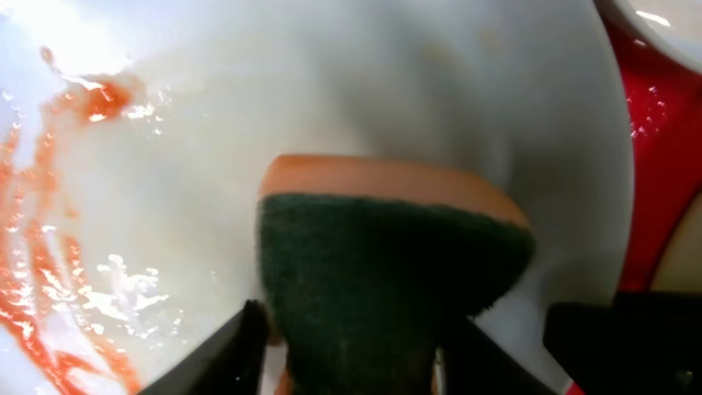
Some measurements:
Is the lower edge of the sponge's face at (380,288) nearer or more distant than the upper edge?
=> more distant
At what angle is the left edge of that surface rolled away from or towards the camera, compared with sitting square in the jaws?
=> towards the camera by 2°
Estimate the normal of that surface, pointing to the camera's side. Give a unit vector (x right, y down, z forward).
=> [0.03, 0.27, -0.96]
